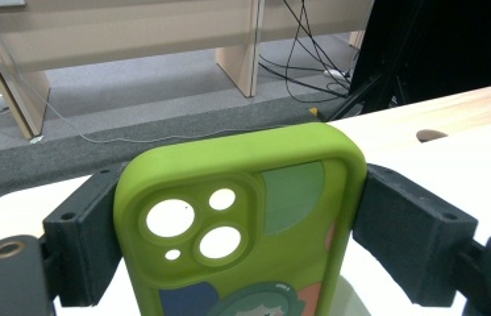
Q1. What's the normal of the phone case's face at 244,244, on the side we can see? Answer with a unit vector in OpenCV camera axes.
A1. (0.28, 0.42, -0.87)

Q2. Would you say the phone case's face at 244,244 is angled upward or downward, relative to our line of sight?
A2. Down.

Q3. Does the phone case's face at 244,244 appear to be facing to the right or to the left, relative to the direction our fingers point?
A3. Right.

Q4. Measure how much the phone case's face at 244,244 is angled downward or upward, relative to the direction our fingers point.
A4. 7° down.

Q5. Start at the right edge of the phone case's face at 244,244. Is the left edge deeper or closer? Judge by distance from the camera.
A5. Closer.

